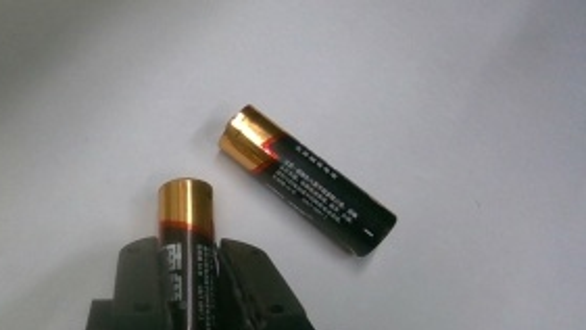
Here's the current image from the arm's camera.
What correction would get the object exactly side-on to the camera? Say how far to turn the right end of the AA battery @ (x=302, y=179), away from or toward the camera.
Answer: 0°
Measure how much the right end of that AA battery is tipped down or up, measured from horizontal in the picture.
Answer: down by 38°
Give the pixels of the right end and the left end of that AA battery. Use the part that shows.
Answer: (x=380, y=241) and (x=229, y=121)
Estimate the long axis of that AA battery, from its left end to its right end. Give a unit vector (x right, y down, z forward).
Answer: [0.77, 0.64, -0.04]
